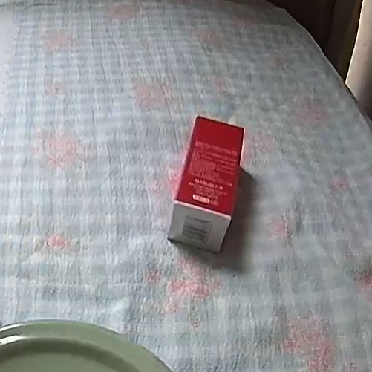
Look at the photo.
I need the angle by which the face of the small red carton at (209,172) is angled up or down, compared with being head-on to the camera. Up by 46 degrees
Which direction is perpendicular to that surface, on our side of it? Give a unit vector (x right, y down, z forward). x=0.17, y=-0.68, z=-0.72
